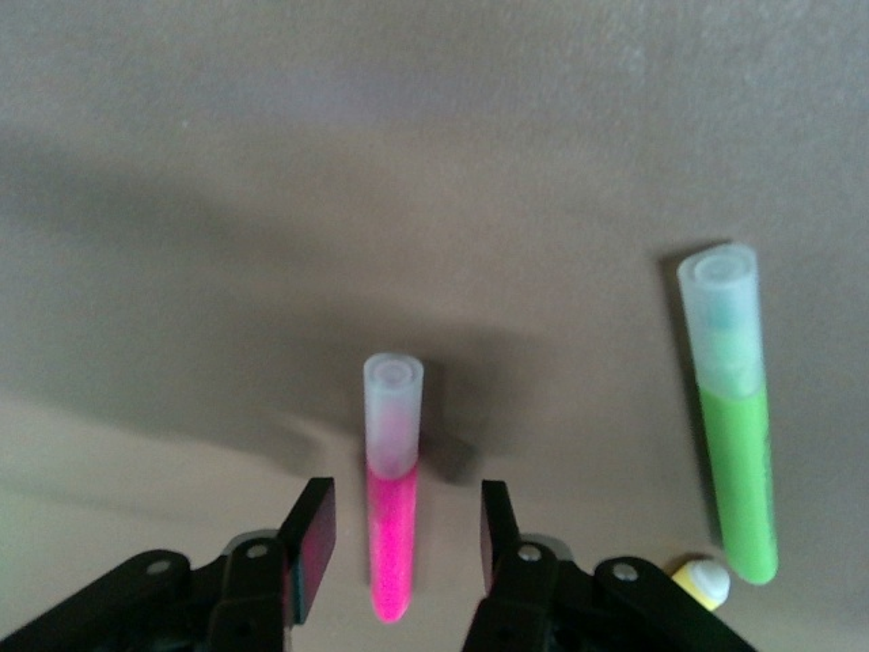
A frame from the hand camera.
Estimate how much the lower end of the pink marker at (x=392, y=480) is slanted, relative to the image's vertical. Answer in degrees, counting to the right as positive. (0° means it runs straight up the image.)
0
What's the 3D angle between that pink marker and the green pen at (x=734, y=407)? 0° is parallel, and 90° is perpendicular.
26 deg
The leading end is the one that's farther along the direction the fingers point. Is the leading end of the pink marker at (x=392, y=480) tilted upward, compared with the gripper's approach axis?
no
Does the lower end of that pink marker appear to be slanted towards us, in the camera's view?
no
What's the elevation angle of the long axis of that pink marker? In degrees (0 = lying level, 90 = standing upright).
1 deg
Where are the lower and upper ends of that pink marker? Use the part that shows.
(x=391, y=622) and (x=392, y=353)
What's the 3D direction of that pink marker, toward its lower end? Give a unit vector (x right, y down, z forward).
(-0.05, 0.81, 0.58)
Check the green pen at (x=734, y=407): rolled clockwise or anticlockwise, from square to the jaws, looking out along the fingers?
anticlockwise
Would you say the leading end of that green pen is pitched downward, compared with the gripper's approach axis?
yes
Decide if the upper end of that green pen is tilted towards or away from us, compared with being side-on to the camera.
towards us
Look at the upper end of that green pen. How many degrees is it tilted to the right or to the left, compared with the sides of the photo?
to the left by 7 deg
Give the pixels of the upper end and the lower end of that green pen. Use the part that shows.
(x=714, y=247) and (x=757, y=583)
